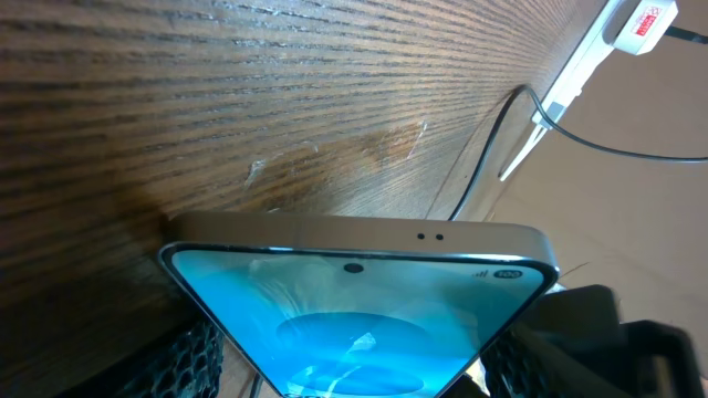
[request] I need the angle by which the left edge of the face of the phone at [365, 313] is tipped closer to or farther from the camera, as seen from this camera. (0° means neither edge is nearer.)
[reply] 5 deg farther from the camera.
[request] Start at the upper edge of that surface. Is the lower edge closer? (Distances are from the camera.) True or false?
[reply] False.
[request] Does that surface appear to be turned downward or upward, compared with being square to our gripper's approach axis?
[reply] Downward.
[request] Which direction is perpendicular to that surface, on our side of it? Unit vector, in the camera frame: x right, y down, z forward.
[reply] [-0.05, 0.76, -0.65]
